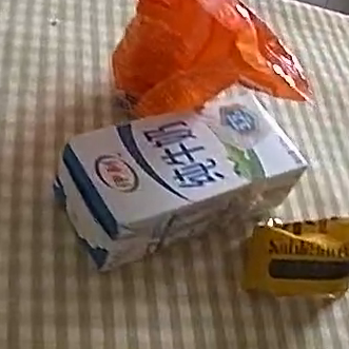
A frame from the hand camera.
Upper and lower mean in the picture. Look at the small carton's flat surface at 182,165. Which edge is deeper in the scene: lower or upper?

upper

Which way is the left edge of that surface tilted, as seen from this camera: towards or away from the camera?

towards

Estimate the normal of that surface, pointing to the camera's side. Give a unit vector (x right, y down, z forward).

[0.30, -0.61, -0.73]

